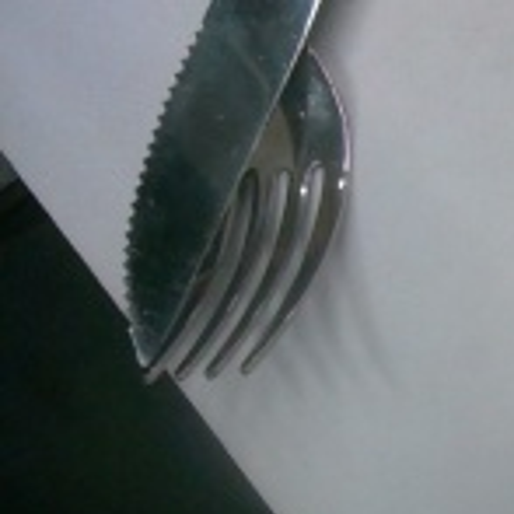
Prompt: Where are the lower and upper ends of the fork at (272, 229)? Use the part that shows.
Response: (205, 391) and (339, 67)

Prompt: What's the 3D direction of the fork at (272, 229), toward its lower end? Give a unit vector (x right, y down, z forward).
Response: (-0.37, 0.92, -0.09)

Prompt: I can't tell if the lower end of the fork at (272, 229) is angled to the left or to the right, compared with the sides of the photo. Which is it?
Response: left

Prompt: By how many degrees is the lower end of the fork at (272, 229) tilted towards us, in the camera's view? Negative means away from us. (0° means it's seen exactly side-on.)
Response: 7

